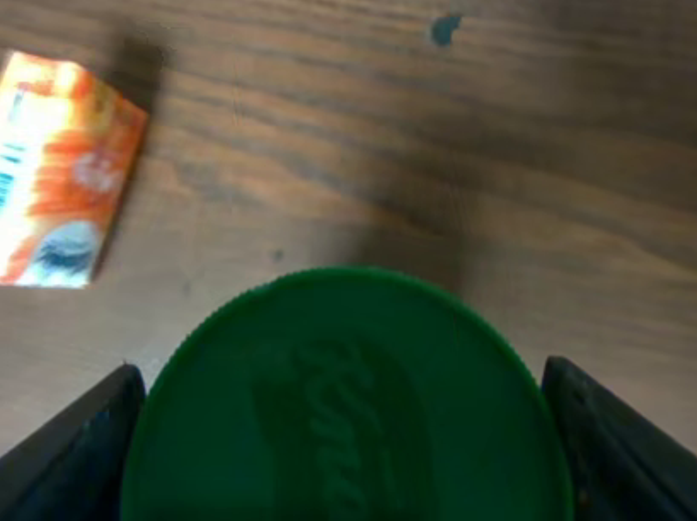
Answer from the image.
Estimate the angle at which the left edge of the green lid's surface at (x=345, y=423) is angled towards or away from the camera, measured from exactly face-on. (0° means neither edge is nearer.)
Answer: towards by 2°
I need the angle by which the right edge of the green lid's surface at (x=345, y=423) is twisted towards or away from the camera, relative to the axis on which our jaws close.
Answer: away by 1°
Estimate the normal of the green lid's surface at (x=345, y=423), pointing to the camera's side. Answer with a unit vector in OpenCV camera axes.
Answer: [0.04, -0.24, -0.97]
